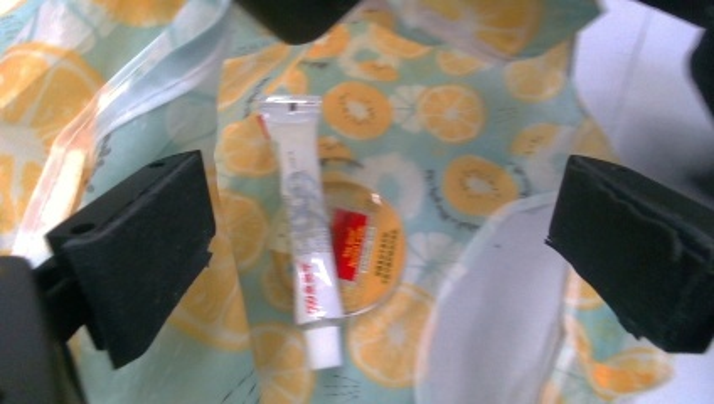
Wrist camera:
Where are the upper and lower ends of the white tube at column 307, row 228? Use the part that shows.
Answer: column 291, row 93 and column 325, row 368
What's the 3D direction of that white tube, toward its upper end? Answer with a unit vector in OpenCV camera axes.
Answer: x=-0.17, y=-0.88, z=0.43
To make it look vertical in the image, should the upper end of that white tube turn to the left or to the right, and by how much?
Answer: turn it right by 7 degrees
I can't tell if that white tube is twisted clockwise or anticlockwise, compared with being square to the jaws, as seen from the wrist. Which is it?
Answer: anticlockwise
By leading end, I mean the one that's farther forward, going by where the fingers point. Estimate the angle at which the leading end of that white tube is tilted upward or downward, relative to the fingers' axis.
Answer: up by 46 degrees
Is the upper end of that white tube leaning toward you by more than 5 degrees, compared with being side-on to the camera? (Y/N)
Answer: N
